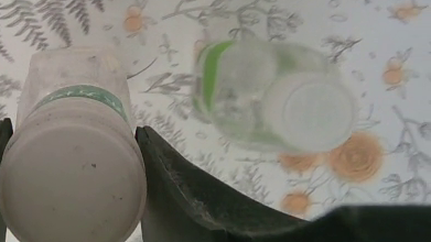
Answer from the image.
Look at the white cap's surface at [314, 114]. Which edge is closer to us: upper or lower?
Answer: upper
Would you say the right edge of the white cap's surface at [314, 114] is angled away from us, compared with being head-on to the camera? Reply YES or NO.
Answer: YES
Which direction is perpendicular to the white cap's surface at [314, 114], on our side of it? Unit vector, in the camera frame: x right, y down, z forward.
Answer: x=0.08, y=0.26, z=-0.96
